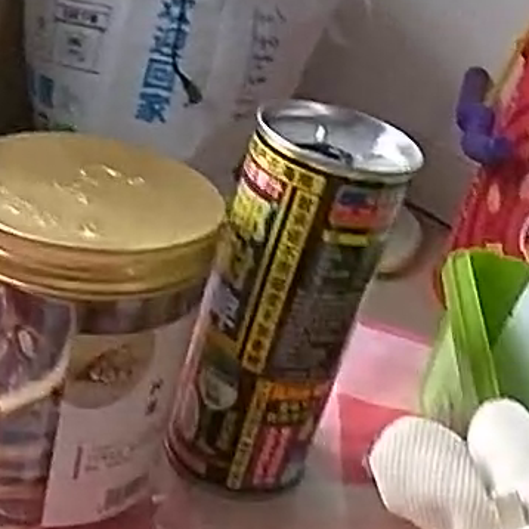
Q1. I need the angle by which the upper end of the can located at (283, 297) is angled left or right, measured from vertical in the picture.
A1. 17 degrees right

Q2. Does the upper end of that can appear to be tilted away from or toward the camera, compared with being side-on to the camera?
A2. toward the camera

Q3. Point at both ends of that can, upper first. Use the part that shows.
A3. (346, 108) and (227, 489)

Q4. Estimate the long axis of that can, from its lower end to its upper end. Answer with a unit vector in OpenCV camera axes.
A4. (0.24, -0.86, -0.44)

